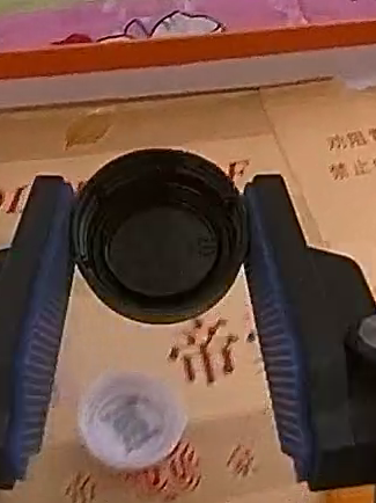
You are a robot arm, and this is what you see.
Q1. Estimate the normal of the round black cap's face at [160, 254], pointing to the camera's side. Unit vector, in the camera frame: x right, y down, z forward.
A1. [0.04, -0.01, -1.00]

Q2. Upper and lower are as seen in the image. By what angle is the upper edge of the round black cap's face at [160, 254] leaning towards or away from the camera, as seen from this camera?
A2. 1 deg away from the camera

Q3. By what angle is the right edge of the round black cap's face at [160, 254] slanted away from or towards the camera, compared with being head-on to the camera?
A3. 0 deg

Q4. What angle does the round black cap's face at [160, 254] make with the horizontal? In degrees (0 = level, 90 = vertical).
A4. 28 deg

